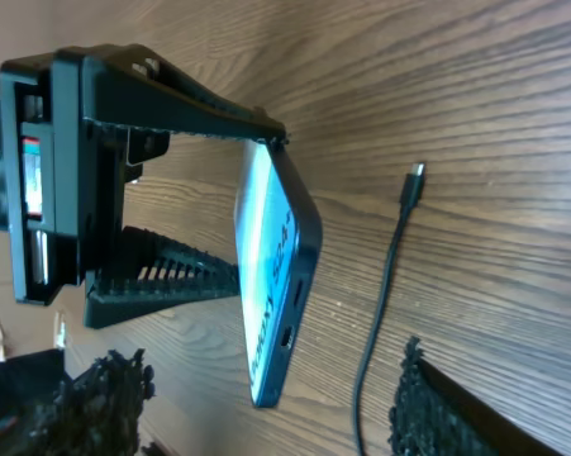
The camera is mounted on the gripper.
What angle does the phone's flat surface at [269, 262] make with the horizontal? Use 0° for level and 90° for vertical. 33°
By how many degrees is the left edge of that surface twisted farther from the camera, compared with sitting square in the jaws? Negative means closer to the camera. 76
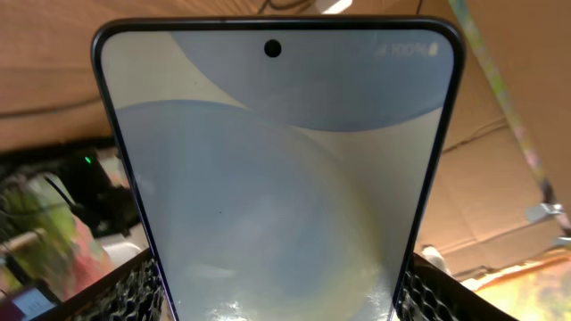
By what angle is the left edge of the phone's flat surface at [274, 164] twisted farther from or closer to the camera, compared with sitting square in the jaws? 1° farther from the camera
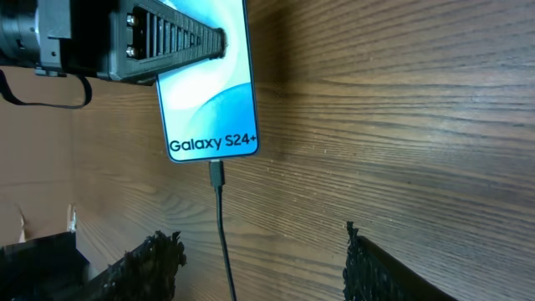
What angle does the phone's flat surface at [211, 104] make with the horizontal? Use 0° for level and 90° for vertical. 37°
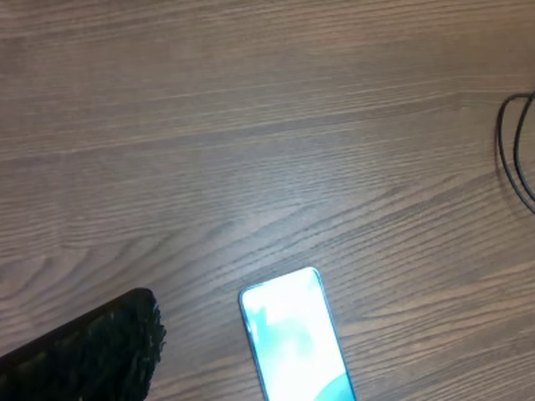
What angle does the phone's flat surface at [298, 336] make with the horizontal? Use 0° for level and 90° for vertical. 2°
